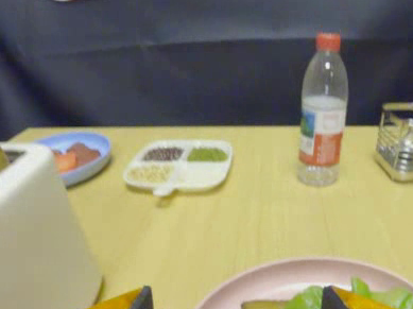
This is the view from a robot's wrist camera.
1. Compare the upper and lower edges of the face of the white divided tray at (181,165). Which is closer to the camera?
the lower edge
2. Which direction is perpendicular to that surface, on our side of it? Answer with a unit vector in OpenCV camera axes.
x=-0.05, y=-0.88, z=-0.46
